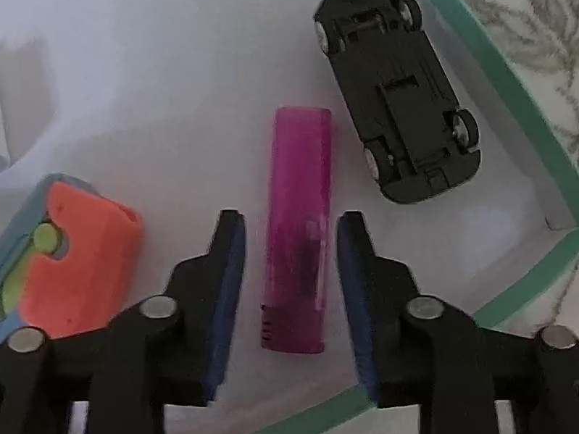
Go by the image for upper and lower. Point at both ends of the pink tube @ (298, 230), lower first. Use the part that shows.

(292, 353) and (303, 107)

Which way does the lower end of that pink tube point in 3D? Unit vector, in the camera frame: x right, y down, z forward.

(-0.05, 1.00, -0.09)

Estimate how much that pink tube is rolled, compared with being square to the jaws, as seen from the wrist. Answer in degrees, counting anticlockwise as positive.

-3

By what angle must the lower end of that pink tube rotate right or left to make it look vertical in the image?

Turn it right by 3°

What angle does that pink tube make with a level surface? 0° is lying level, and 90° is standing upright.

1°

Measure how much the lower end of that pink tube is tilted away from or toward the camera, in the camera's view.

Toward the camera by 3°

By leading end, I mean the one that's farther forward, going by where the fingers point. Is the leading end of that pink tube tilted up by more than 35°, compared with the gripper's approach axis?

Yes

